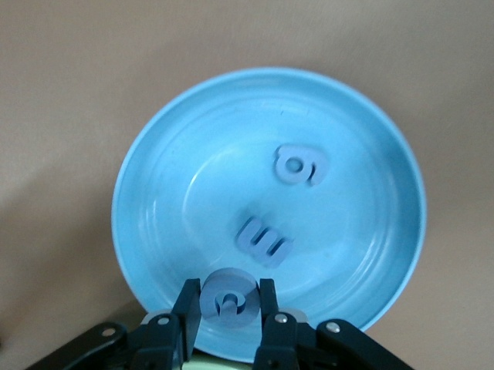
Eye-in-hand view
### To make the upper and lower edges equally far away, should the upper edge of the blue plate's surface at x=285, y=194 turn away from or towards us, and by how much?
turn it away from us by 16°

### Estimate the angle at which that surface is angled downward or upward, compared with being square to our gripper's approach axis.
downward by 7°

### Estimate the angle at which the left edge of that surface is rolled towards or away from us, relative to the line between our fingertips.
away from us by 2°

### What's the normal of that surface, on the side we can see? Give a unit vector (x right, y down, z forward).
[-0.02, 0.24, -0.97]

